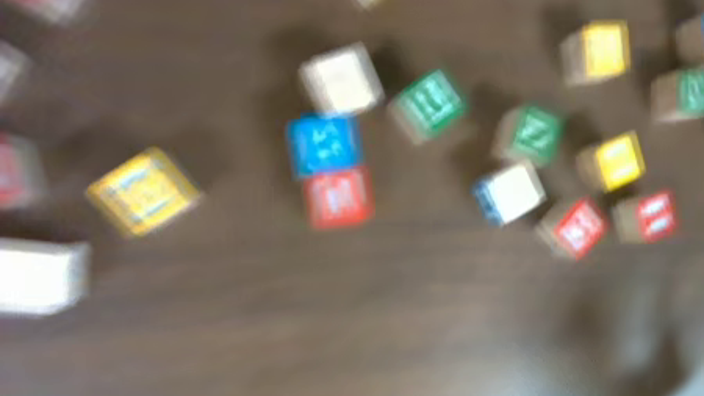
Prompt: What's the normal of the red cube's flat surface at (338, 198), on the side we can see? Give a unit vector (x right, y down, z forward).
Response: [0.09, -0.03, -1.00]

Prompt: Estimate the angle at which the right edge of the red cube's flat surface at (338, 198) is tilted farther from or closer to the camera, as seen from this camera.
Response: Farther by 4°

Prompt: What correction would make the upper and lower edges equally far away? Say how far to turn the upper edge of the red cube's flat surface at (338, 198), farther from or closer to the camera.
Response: Turn it closer to the camera by 2°

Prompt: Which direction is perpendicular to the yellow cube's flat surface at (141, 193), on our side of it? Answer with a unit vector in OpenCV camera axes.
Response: [0.08, -0.02, -1.00]

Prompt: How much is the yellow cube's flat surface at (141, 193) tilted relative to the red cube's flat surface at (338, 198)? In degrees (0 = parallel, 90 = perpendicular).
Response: 1°

